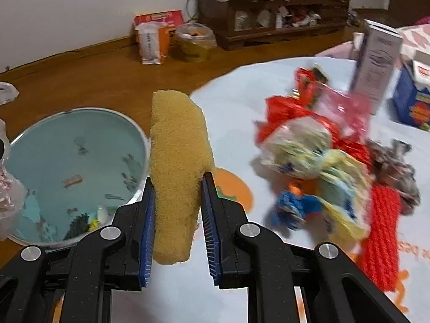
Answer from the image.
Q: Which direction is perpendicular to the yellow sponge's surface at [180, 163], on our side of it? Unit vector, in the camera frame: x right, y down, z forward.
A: x=0.18, y=-0.36, z=-0.91
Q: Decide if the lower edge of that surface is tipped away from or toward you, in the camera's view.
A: toward me
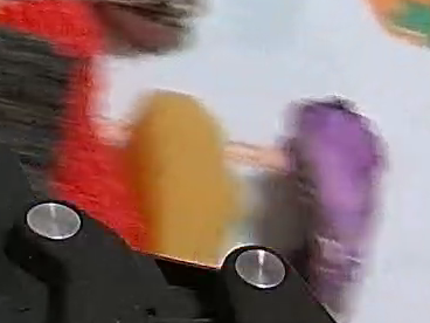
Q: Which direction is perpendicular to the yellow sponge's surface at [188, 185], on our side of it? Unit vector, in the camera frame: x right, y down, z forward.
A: x=0.22, y=-0.46, z=-0.86
